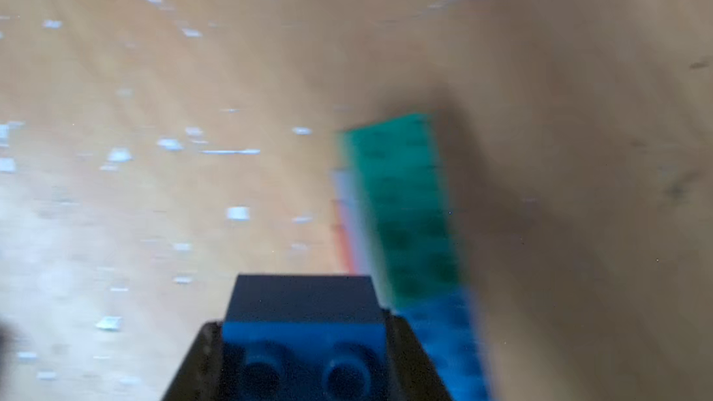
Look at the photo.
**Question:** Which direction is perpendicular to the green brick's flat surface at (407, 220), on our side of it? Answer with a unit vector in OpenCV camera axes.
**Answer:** x=0.21, y=0.10, z=-0.97

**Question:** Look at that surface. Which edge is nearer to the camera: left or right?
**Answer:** Left.

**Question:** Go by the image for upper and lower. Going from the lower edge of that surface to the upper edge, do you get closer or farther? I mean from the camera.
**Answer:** Closer.

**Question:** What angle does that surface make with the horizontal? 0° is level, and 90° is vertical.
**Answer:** 4 degrees.

